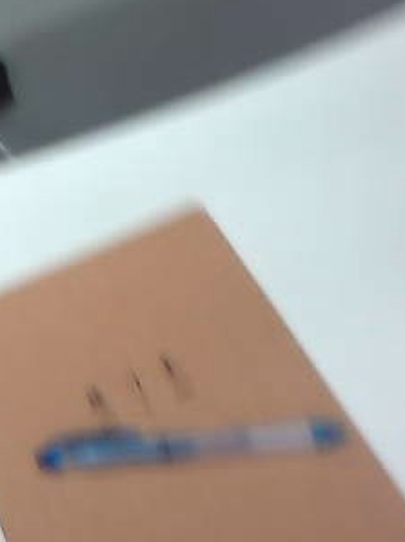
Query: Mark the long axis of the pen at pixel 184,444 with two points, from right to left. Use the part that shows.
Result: 344,432 and 36,454
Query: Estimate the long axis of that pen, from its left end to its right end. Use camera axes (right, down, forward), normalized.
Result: x=0.98, y=-0.14, z=0.12
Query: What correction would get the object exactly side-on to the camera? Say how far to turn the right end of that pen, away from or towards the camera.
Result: Turn it 4 deg towards the camera
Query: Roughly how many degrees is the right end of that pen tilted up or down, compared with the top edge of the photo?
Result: 4 deg up
